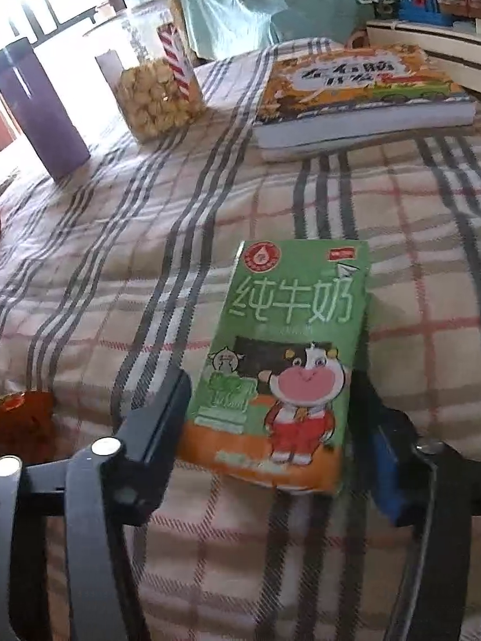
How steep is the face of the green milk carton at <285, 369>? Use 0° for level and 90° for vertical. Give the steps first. Normal (right, down, forward): x=-0.30, y=-0.46, z=-0.83
Up: x=-0.36, y=-0.52, z=-0.77
Result: 6 degrees.
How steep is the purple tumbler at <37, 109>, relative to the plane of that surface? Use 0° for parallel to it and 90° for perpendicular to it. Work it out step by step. Ends: lower <75, 171>; upper <2, 47>
Axis, upper to lower (right, down, forward): x=0.37, y=0.59, z=0.72
Other normal: x=-0.30, y=-0.46, z=-0.83
Result: 79 degrees.
